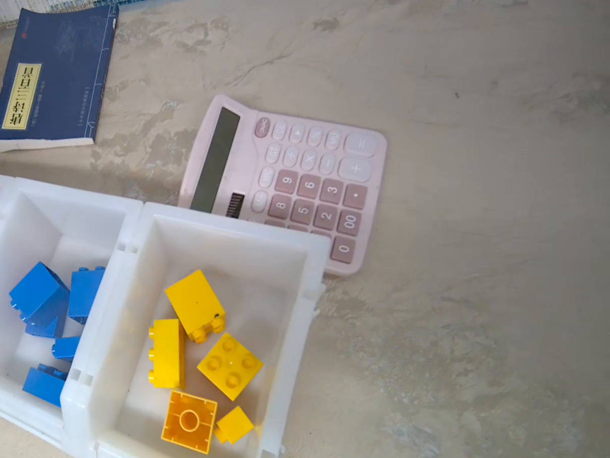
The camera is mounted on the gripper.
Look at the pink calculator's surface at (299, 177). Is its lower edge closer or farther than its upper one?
Closer.

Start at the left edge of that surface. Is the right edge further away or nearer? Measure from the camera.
Further away.

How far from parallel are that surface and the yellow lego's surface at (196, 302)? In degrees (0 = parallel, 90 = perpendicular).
8°.

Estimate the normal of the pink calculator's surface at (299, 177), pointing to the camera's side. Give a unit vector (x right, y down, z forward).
(0.27, -0.42, -0.87)

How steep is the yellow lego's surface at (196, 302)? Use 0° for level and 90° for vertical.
1°.

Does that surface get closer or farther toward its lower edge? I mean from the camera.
Closer.

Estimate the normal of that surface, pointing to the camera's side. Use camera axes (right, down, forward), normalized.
(0.13, -0.44, -0.89)

